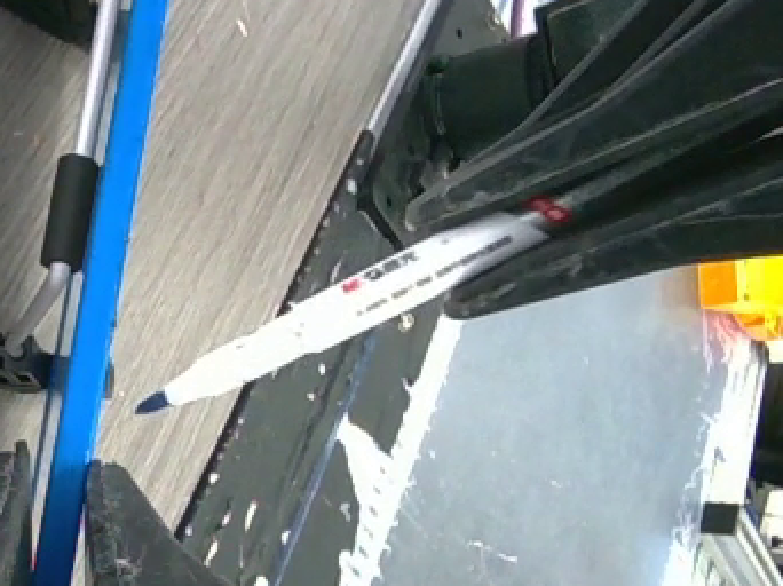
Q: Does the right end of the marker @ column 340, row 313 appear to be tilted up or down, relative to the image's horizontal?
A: up
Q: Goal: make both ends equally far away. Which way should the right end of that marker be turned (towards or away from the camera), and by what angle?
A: turn it 5° towards the camera
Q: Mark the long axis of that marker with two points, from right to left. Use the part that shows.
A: column 568, row 205 and column 137, row 410
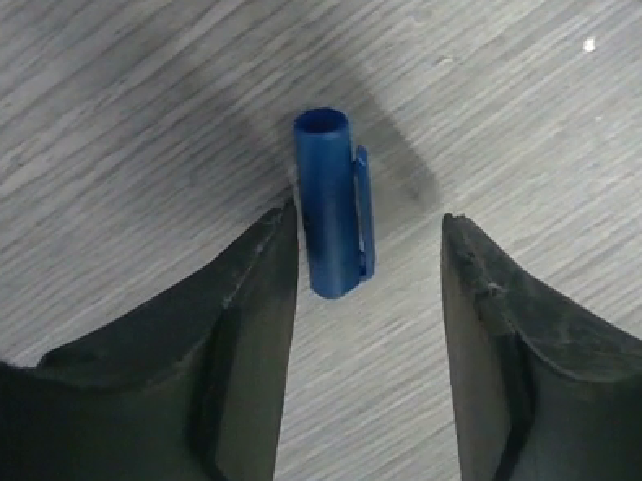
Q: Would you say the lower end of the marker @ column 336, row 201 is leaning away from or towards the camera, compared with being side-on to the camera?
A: away from the camera
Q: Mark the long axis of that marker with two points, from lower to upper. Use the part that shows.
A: column 349, row 296 and column 322, row 108
